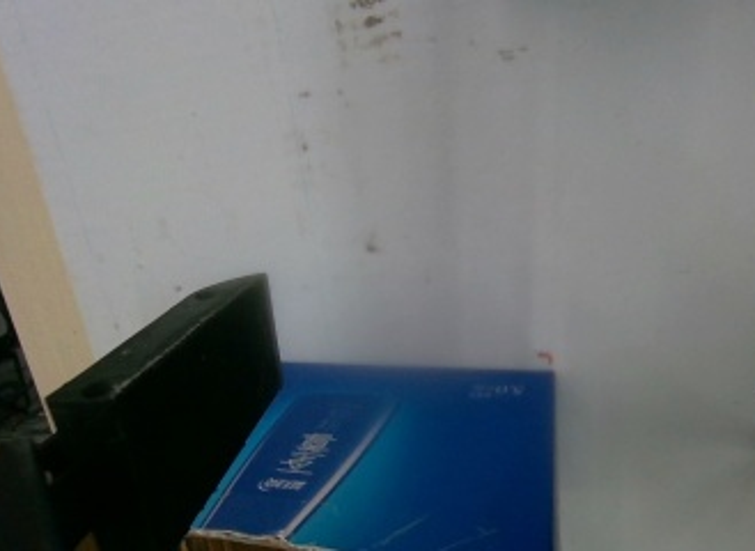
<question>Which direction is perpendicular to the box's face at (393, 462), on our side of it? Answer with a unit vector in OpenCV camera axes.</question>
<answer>x=-0.08, y=-0.97, z=-0.25</answer>
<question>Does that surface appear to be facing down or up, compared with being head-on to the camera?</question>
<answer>Up.</answer>
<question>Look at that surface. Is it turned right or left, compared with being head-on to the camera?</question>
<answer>Left.</answer>
